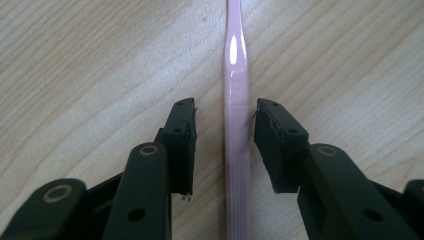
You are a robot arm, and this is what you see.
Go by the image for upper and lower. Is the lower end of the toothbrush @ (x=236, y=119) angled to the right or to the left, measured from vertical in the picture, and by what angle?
1 deg right
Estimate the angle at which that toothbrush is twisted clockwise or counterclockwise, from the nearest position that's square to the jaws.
2 deg CCW
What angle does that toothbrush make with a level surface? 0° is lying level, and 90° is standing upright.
1 deg
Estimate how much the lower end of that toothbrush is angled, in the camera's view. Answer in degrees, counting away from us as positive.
5
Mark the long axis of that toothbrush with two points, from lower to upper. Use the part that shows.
(x=239, y=239) and (x=233, y=0)
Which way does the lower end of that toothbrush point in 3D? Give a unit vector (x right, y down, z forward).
x=0.03, y=1.00, z=0.07
